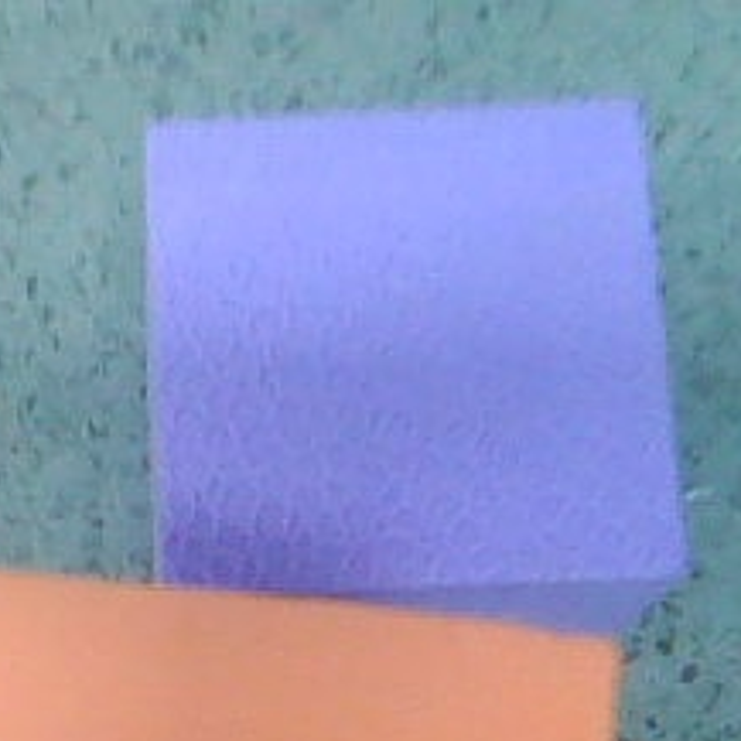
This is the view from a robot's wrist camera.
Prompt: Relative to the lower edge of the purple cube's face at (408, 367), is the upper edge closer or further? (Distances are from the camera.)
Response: further

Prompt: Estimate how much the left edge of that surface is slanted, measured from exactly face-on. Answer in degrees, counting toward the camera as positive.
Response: 8

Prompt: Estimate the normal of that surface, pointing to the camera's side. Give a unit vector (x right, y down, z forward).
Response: (0.10, -0.41, -0.91)

